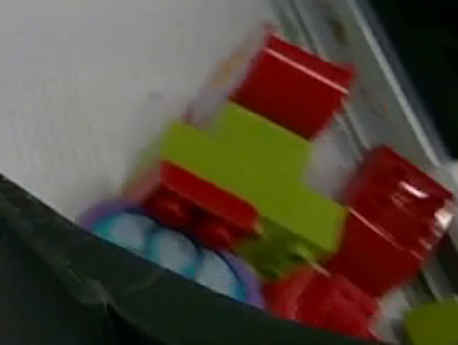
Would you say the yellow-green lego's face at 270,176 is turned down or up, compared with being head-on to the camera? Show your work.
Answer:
Normal (right, down, forward): (0.54, -0.44, -0.71)
Result: up
